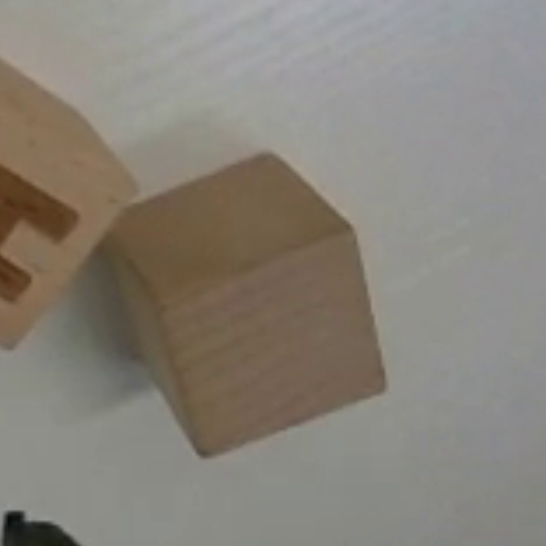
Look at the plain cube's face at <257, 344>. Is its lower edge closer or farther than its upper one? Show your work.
Normal (right, down, forward): (0.34, 0.42, -0.84)
Result: Farther
